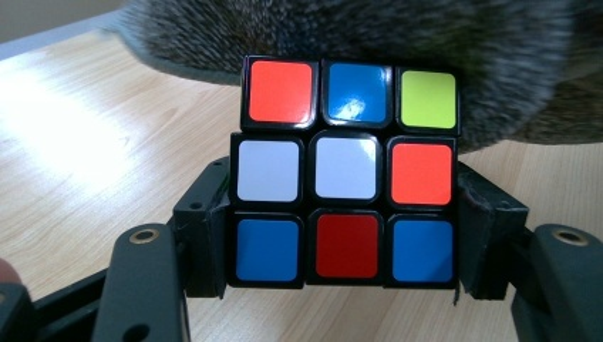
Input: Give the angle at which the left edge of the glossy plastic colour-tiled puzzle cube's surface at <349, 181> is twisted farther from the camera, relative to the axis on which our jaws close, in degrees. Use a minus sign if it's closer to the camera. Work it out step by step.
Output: Normal (right, down, forward): x=0.00, y=-0.08, z=-1.00
Line between the fingertips: x=1.00, y=0.00, z=0.00
Result: 0
